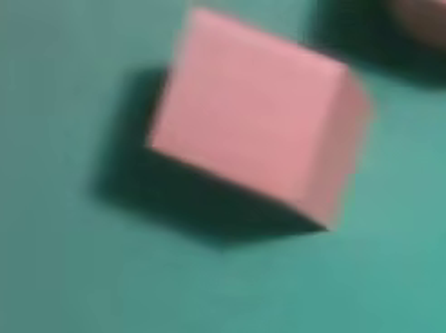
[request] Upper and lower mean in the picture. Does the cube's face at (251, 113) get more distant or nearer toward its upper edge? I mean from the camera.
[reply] More distant
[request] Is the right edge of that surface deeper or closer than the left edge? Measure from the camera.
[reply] Closer
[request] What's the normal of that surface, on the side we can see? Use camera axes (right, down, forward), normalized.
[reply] [-0.28, -0.20, -0.94]
